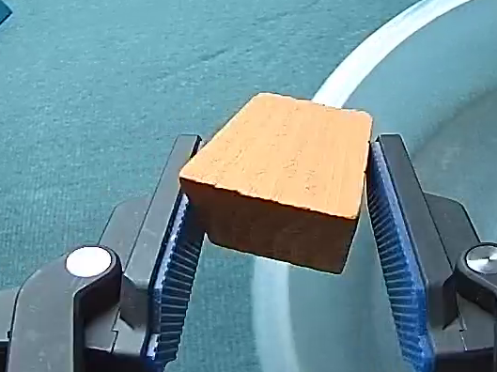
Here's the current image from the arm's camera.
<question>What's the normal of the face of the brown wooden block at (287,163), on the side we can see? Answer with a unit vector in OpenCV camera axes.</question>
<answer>(0.09, -0.81, -0.58)</answer>
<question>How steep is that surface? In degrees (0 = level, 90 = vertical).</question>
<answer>30 degrees.</answer>
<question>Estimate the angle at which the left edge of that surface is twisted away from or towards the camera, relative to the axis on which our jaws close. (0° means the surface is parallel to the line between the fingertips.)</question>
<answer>Towards by 7 degrees.</answer>
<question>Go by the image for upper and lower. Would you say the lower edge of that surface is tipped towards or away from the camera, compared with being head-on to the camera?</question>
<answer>Towards.</answer>
